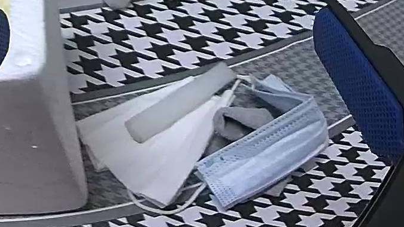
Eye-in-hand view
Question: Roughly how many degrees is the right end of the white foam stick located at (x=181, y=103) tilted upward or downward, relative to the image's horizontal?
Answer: up by 33 deg

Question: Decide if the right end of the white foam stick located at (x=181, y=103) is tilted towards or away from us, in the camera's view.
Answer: away

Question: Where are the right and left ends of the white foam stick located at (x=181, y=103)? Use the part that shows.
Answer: (x=231, y=68) and (x=129, y=134)

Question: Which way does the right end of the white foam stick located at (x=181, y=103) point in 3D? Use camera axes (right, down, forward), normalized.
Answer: [0.72, -0.54, 0.43]

